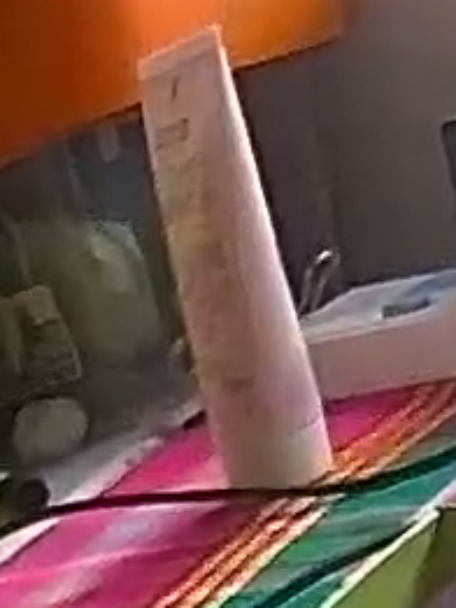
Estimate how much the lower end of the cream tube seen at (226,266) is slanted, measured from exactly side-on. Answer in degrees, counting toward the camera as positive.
-3

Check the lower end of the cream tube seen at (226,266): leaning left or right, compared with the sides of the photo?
Right

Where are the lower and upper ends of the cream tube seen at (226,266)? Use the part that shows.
(288,493) and (173,40)

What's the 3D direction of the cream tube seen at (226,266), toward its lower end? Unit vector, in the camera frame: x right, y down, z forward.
(0.30, 0.95, 0.07)

